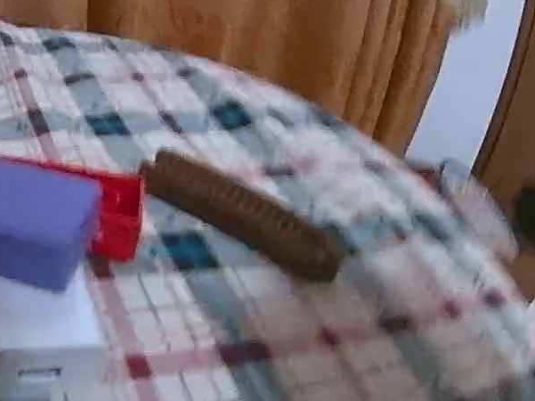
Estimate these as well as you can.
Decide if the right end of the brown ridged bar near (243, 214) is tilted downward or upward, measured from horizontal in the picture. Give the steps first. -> Ends: right (338, 274); left (143, 160)
Result: downward
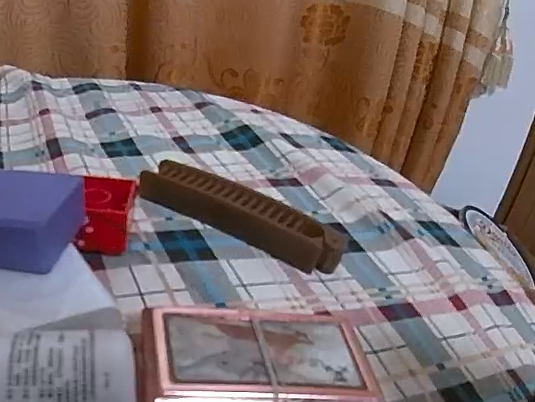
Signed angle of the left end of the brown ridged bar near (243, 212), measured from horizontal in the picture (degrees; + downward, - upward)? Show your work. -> Ends: left (142, 171); right (340, 260)
Result: -24
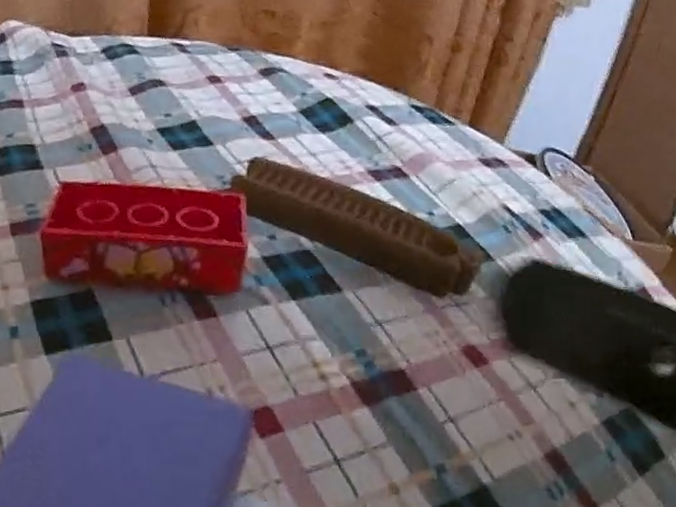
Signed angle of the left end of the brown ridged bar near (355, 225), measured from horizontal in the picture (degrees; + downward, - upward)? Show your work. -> Ends: left (235, 175); right (472, 282)
Result: -24
